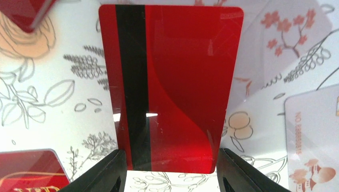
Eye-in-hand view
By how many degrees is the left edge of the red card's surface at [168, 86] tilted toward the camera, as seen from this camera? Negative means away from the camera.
-3
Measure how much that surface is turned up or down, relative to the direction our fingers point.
Down by 1 degree
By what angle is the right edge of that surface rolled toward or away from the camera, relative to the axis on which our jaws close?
Toward by 1 degree
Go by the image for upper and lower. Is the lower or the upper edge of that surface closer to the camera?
Upper
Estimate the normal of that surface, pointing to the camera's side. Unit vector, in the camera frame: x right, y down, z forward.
x=-0.04, y=0.44, z=-0.90
